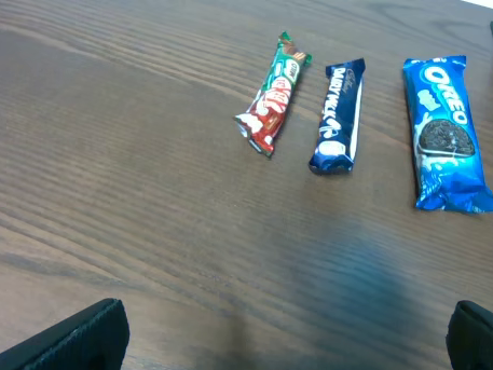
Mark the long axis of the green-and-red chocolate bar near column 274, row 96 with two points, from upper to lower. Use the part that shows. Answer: column 300, row 39 and column 249, row 148
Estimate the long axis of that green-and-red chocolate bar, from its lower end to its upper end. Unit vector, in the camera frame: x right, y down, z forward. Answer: (0.34, -0.77, 0.54)
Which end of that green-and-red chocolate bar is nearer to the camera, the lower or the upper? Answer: lower
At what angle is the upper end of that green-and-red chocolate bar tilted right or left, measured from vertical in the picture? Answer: right by 25°
